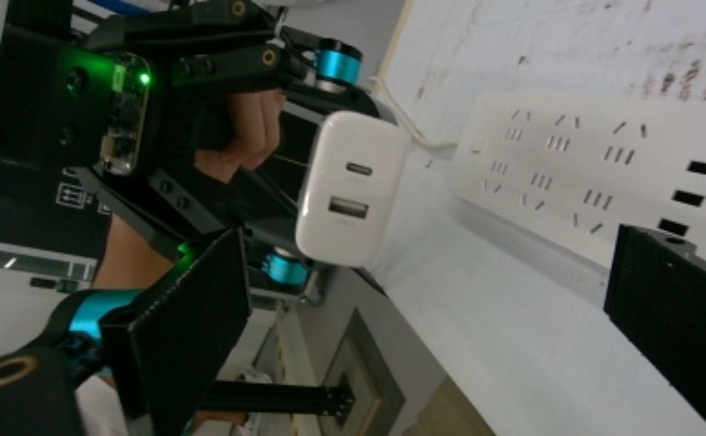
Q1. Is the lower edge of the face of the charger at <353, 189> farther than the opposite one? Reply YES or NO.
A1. YES

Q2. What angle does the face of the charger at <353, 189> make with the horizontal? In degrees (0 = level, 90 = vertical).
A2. 71°

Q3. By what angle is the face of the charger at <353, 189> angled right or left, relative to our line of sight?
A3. 0°

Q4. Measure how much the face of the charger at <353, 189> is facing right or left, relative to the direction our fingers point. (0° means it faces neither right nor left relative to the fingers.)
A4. 4° right

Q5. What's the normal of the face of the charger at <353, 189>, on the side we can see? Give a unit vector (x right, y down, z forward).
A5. (0.00, 0.21, -0.98)

